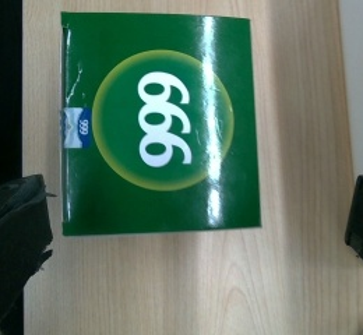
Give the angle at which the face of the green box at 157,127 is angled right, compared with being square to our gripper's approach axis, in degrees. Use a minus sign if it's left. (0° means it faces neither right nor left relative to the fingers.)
8

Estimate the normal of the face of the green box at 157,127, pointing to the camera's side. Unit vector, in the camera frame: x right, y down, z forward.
[0.17, -0.06, -0.98]

